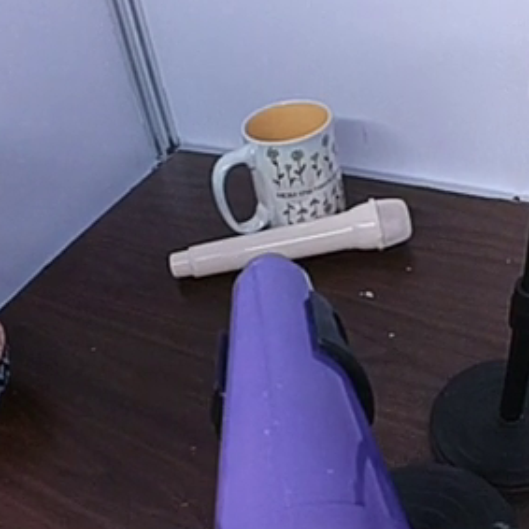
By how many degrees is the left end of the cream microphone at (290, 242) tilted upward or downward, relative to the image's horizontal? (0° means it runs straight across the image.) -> 11° down.
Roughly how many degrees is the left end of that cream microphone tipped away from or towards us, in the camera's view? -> 8° away.
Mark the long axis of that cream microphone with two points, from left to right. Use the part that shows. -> (169, 265) and (410, 218)
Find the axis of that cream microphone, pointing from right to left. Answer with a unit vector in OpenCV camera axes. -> x=-0.97, y=0.19, z=0.17
